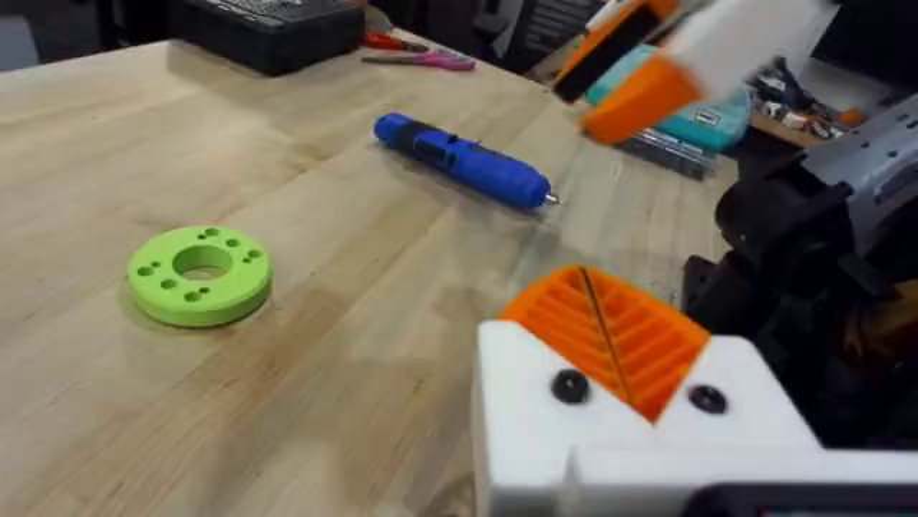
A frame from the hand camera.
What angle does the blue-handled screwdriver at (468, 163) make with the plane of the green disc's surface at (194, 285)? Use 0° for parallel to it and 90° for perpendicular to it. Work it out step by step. Ends: right (558, 204); left (376, 121)
Axis, left to right (right, down, forward): (0.86, 0.44, -0.25)
Other normal: (0.24, -0.77, -0.60)
Result: 1 degree
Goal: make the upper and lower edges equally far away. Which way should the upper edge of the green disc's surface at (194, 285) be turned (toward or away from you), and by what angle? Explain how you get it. Normal (right, down, forward): (0.24, -0.77, -0.60)
Result: turn it toward me by 47 degrees
